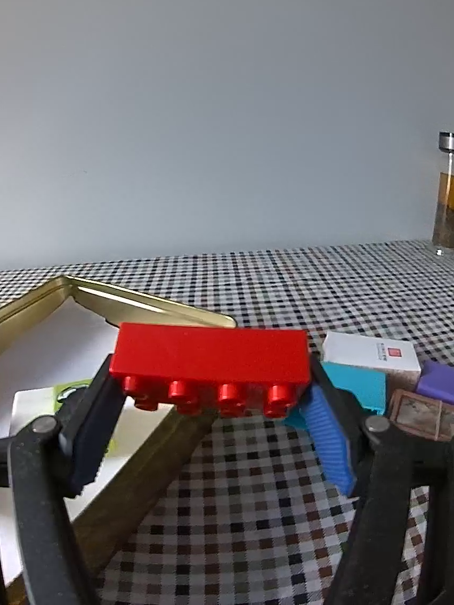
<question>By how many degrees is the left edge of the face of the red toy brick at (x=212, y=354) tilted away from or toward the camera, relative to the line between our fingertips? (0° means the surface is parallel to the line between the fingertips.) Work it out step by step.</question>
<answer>Normal (right, down, forward): x=0.02, y=-0.56, z=-0.83
Line between the fingertips: x=1.00, y=0.00, z=0.06
Result: 2 degrees away.</answer>
